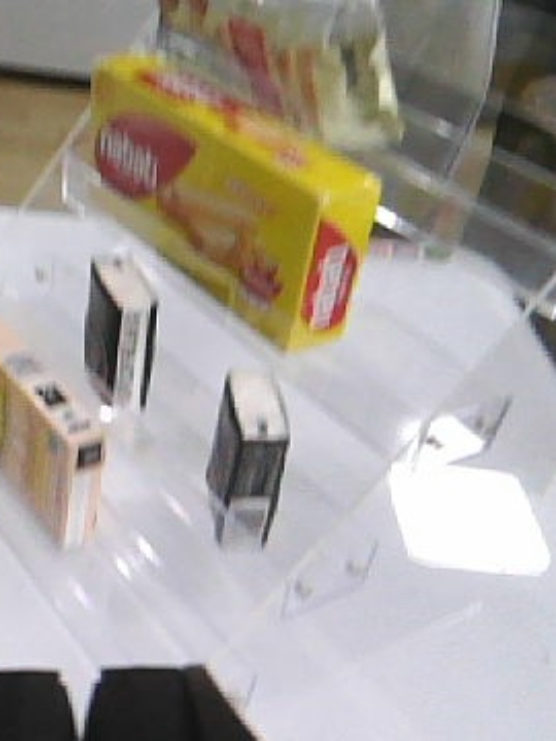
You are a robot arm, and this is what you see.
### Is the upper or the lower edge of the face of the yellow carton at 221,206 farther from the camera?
lower

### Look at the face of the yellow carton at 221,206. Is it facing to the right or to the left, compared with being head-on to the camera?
left

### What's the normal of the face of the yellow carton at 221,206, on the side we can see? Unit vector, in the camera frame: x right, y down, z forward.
x=-0.75, y=0.26, z=-0.61

